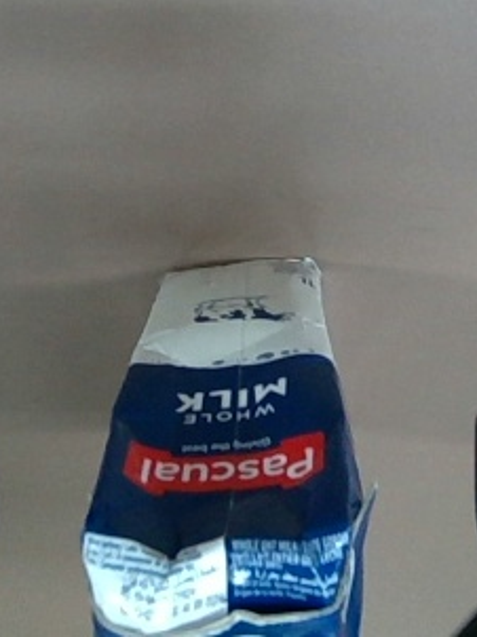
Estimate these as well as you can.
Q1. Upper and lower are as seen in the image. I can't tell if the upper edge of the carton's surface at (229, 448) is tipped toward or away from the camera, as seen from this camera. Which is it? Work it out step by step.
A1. Normal (right, down, forward): [-0.08, -0.91, -0.40]
Result: Away from the camera.

